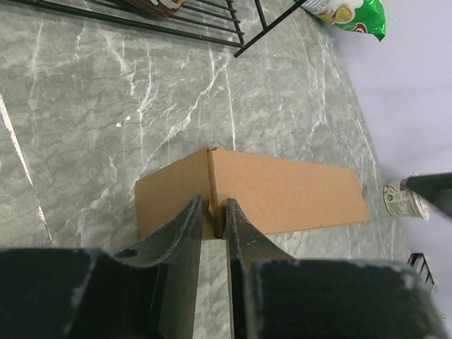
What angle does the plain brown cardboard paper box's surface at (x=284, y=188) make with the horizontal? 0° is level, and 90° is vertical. 4°
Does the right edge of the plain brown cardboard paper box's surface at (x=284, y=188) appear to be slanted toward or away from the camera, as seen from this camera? away
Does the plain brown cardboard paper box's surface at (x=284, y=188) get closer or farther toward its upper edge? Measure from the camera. farther
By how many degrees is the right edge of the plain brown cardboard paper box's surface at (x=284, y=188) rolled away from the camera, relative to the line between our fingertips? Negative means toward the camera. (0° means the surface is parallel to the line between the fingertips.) 39
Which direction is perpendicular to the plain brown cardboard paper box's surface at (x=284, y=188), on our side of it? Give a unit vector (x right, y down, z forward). [0.63, -0.30, -0.72]
